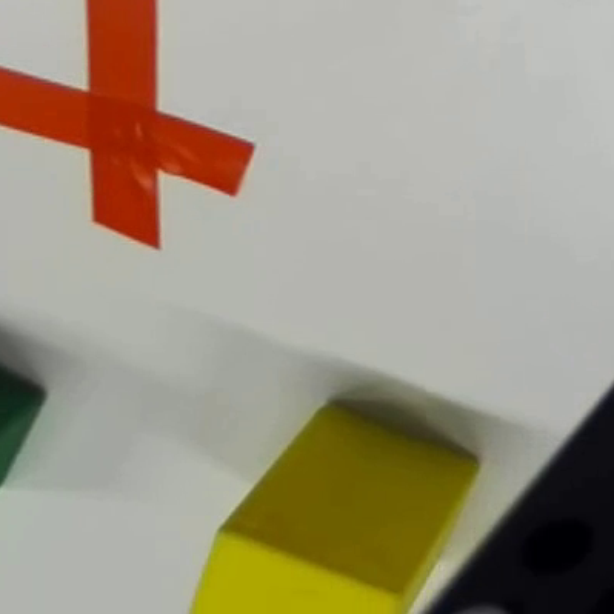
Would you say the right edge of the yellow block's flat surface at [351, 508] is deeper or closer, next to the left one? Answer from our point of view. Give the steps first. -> Normal (right, down, forward): x=0.17, y=-0.71, z=-0.68
Result: deeper
